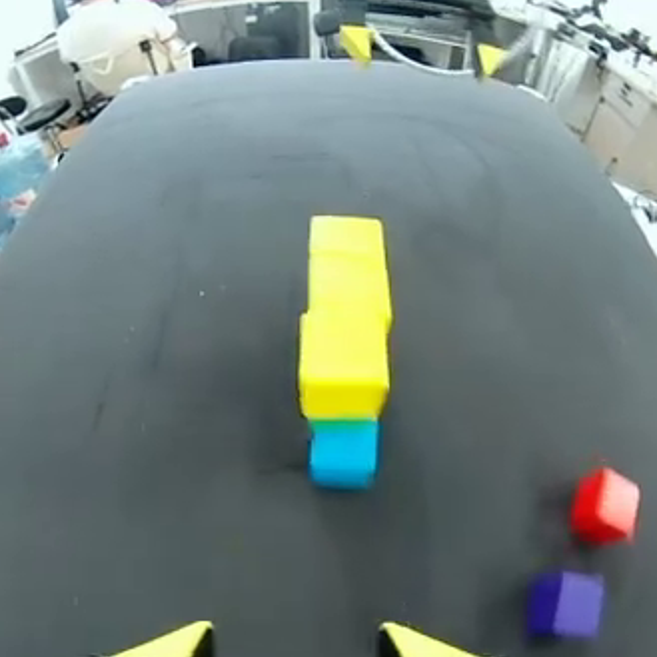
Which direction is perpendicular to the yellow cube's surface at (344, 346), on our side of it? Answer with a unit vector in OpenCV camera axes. [0.03, -0.58, -0.82]
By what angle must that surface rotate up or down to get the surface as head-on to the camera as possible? Turn it 33 degrees down
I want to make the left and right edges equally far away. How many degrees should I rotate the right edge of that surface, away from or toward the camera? Turn it 5 degrees toward the camera
